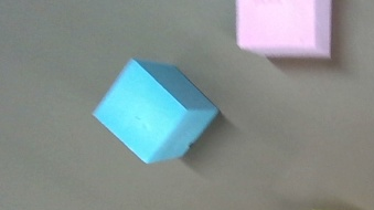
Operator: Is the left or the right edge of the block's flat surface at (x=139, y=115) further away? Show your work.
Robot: Normal (right, down, forward): [-0.44, 0.02, -0.90]
Result: left
